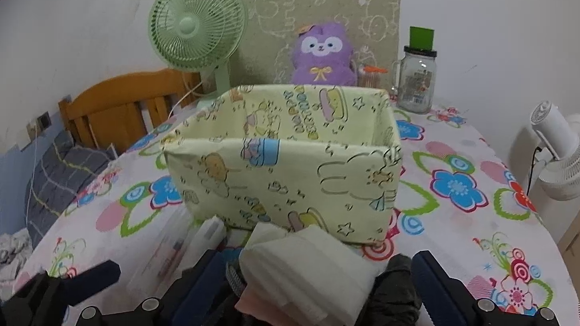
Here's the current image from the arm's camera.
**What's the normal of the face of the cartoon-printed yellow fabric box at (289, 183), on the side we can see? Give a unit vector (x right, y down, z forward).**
(-0.24, 0.54, -0.81)

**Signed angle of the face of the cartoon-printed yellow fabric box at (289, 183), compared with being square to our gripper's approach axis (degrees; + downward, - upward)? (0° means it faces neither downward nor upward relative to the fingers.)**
23

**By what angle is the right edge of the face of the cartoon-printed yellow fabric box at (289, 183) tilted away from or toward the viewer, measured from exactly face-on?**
Toward by 17°.

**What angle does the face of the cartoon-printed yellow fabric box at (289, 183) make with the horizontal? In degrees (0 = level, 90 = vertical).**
89°.

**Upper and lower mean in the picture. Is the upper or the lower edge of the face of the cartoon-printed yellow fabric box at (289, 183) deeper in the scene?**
Lower.

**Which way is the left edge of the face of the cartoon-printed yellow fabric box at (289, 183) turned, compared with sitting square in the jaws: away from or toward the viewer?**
Away.

